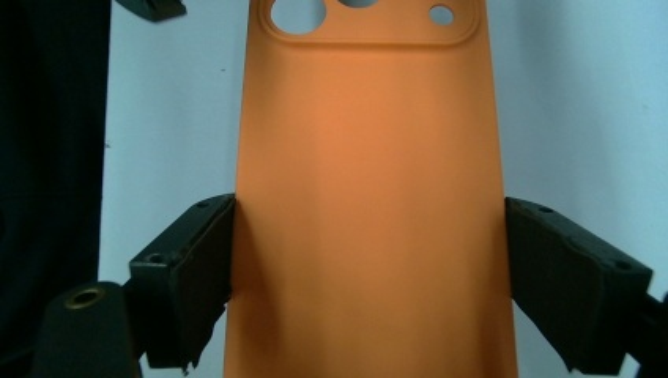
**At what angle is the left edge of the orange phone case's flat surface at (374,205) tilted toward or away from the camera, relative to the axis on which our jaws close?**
Away by 1°.

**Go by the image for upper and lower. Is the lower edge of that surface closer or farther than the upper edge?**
Closer.

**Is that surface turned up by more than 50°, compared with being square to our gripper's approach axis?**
No.

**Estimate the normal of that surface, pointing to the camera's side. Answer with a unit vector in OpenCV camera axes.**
(-0.01, -0.21, -0.98)

